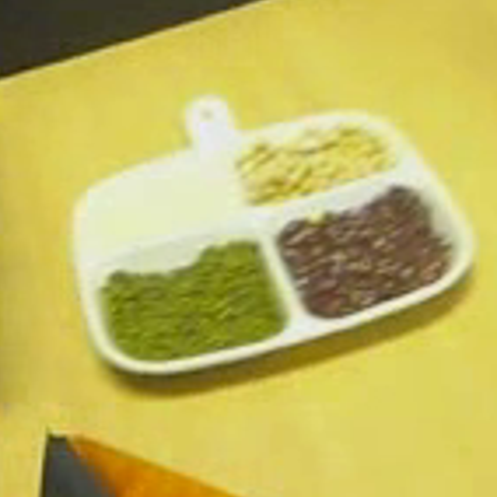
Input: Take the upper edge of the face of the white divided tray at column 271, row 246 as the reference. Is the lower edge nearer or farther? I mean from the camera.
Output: Nearer.
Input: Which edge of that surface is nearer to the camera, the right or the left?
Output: The right edge.
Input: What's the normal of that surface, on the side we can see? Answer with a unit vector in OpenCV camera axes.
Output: (-0.15, -0.75, -0.64)
